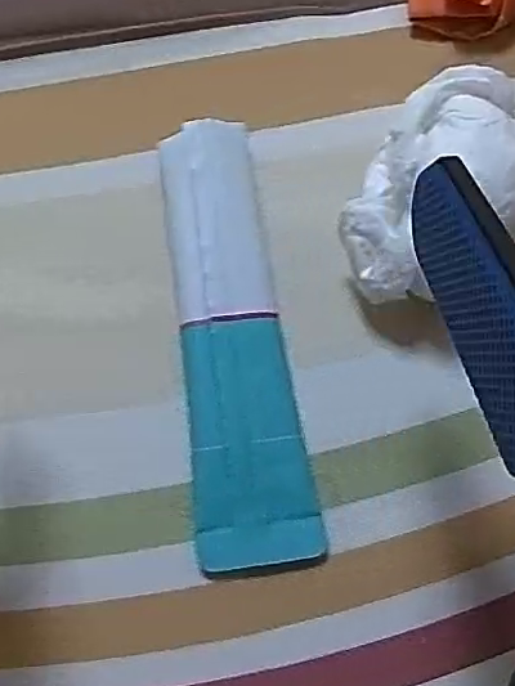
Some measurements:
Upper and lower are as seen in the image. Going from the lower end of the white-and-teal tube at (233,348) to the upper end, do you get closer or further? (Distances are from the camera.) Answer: further
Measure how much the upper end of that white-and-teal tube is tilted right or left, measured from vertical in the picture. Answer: left by 9°
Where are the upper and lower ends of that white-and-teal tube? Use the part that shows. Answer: (199,119) and (267,574)
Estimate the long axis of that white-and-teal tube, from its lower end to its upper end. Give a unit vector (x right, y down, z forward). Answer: (-0.16, -0.96, 0.23)
